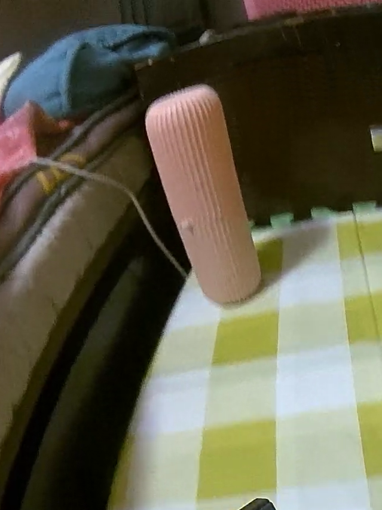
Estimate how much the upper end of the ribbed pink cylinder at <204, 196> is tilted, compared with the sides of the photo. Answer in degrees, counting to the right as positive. -14
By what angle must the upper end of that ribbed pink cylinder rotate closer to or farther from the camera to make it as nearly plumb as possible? turn it 1° farther from the camera
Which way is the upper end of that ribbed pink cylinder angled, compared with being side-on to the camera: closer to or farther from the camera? closer
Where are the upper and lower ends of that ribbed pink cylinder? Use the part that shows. <182, 89> and <234, 302>
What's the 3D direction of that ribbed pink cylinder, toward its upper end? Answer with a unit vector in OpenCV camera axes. [-0.30, -0.83, -0.47]
